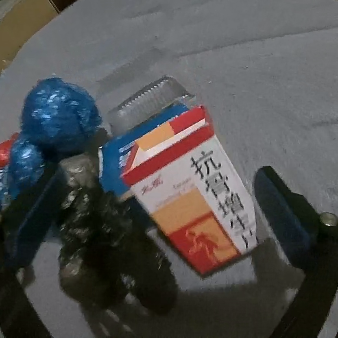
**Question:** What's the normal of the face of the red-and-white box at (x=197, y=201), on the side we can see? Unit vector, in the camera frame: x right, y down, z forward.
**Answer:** [0.10, 0.32, -0.94]

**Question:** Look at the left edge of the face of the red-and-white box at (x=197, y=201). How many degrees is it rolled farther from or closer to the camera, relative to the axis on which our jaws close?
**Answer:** 3 deg closer.

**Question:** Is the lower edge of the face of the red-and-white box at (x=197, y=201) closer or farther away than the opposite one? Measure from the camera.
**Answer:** Farther away.

